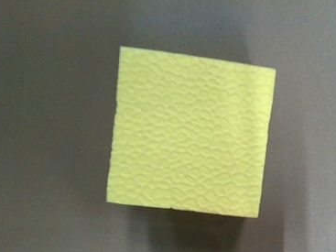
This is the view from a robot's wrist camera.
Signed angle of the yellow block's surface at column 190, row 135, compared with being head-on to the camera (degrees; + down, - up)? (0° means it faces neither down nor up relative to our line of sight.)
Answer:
-8
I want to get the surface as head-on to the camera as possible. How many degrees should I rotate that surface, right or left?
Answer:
Turn it 8° right
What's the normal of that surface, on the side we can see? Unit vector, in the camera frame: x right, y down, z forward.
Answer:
[-0.20, -0.16, -0.97]
